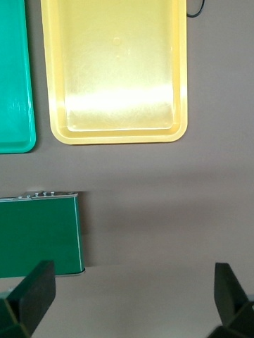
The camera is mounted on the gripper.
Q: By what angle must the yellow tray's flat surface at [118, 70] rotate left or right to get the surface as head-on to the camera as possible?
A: Turn it right by 5 degrees.
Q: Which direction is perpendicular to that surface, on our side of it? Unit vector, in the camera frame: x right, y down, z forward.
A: (-0.05, 0.15, -0.99)
